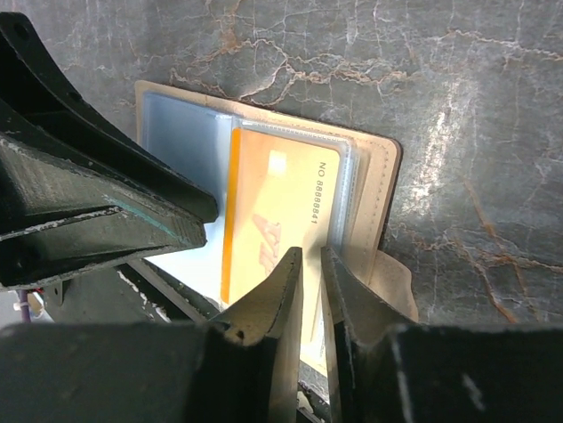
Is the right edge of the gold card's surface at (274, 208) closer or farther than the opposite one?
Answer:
closer
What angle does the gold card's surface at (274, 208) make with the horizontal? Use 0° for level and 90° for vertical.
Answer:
0 degrees
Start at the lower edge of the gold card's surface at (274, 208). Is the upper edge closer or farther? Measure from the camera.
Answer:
closer
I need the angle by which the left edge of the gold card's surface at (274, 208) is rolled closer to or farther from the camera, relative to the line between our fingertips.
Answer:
farther by 36 degrees
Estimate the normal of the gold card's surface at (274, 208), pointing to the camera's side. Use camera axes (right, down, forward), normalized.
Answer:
x=-0.66, y=0.14, z=-0.74
